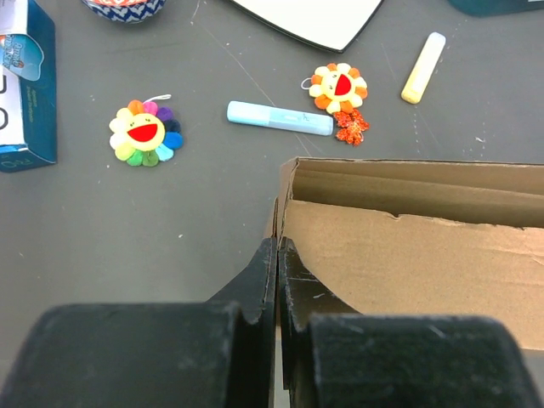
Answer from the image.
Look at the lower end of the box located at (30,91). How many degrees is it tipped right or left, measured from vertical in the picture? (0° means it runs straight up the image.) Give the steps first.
Ends: lower (27,174); upper (32,0)
Result: left by 2 deg
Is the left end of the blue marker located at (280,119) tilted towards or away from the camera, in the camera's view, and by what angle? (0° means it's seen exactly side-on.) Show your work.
Ends: left (227,110); right (333,127)
Axis, right to left (right, down, forward): x=-0.98, y=-0.13, z=-0.12
Result: towards by 6 deg
